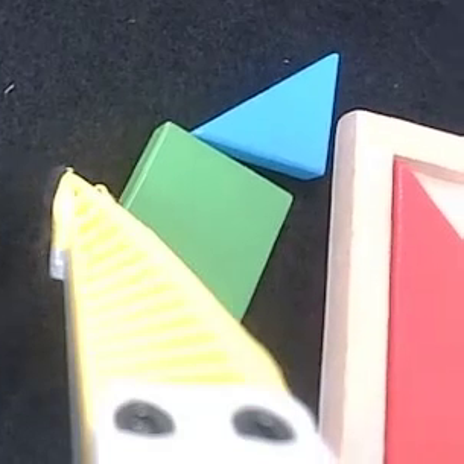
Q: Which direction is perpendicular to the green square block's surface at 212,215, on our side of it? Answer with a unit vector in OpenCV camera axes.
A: [0.47, -0.10, -0.88]
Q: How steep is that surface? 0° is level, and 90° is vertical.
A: 2°.
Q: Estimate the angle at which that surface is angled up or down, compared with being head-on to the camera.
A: 7° up.
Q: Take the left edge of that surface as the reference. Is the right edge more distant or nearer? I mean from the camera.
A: More distant.
